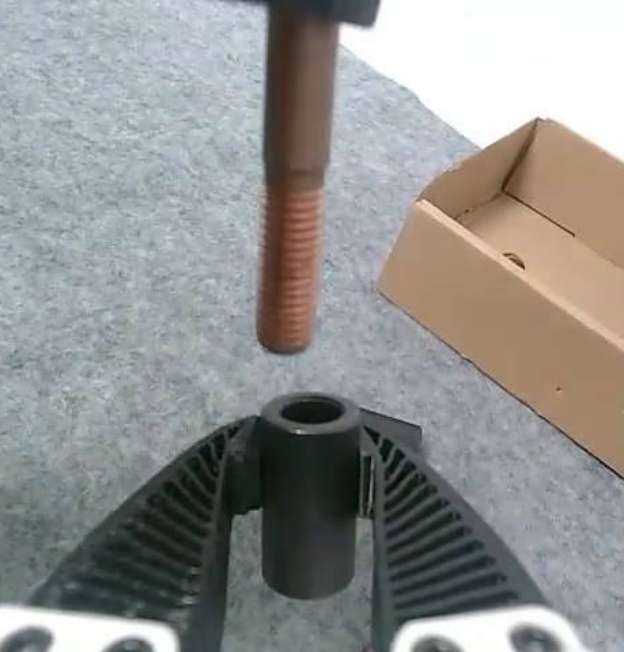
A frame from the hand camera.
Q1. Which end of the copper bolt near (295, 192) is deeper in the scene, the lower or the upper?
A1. Lower.

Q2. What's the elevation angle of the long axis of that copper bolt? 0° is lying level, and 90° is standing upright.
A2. 77 degrees.

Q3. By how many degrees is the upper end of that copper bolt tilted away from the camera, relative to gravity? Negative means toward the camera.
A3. 5

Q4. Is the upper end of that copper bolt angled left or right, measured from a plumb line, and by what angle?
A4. 12 degrees left.

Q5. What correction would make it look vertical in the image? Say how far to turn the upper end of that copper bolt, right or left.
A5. Turn it 3 degrees left.

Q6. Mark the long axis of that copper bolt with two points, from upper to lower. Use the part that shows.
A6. (304, 10) and (287, 353)

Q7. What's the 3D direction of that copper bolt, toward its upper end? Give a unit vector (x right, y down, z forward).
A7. [0.06, -0.73, -0.68]

